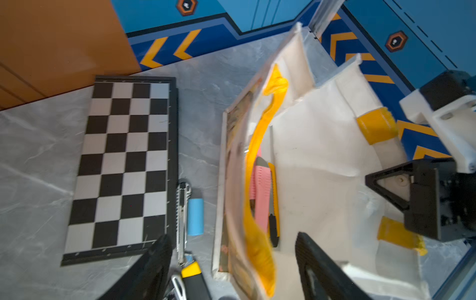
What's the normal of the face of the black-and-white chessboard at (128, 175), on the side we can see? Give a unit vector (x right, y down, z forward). x=0.18, y=-0.32, z=-0.93
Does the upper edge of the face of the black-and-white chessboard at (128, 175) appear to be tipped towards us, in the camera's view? no
